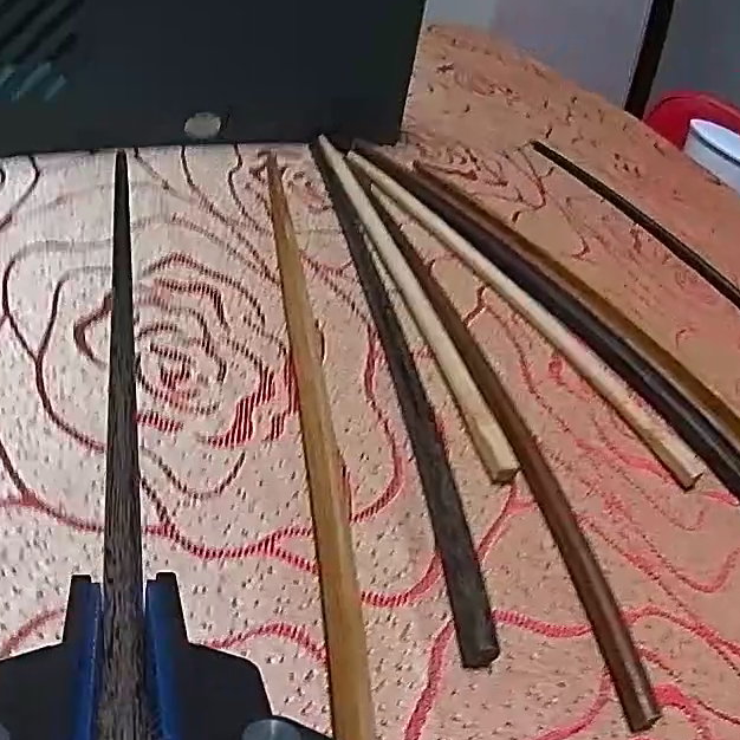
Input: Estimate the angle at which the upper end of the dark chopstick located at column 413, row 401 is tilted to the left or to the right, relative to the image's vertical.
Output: 18° left.
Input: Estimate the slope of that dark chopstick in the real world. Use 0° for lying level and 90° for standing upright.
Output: 0°.
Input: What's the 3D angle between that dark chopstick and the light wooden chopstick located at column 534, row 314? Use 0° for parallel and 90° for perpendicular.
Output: 23°.
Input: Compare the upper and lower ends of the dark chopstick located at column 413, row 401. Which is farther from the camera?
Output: Upper.
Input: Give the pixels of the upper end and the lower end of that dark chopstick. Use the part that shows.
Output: column 315, row 142 and column 484, row 667
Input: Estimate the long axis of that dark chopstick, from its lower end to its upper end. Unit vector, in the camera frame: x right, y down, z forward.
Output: [-0.19, -0.65, 0.73]
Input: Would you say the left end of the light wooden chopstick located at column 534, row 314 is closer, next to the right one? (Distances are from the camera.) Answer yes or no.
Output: No.
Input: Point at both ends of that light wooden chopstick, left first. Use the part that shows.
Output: column 352, row 164 and column 697, row 483
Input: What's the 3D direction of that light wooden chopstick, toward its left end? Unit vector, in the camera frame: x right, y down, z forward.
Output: [-0.55, -0.62, 0.56]
